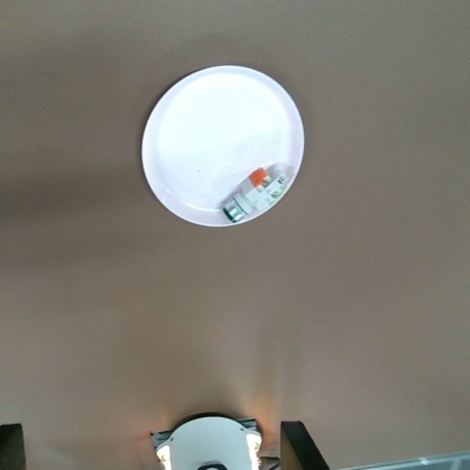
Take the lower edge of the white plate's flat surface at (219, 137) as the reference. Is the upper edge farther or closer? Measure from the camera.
closer
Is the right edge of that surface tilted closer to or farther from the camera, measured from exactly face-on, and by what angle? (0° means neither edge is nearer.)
farther by 9°
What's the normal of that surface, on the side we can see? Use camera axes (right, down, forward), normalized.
x=0.18, y=0.46, z=-0.87
